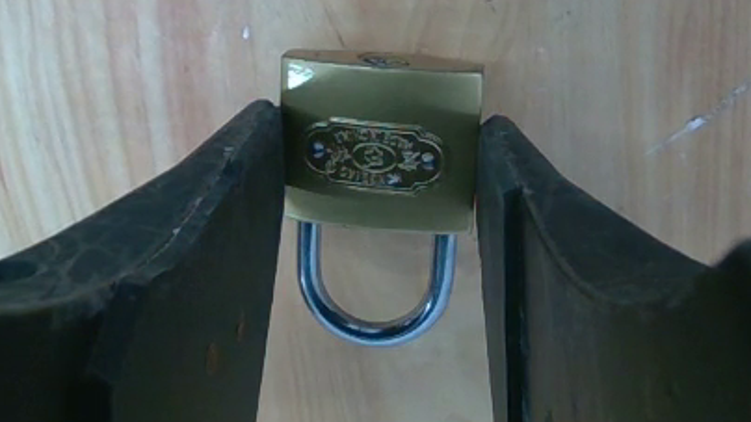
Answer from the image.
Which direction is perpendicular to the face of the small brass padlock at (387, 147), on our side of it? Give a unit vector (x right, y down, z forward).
(-0.09, 0.40, -0.91)
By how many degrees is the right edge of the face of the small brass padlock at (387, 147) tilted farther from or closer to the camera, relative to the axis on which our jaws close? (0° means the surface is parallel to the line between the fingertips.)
2° closer to the camera
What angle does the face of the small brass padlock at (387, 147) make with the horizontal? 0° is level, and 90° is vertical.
4°
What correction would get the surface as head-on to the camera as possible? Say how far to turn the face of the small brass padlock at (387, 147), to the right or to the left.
Turn it 5° to the right
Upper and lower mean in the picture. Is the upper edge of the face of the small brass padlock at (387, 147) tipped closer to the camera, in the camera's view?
Yes
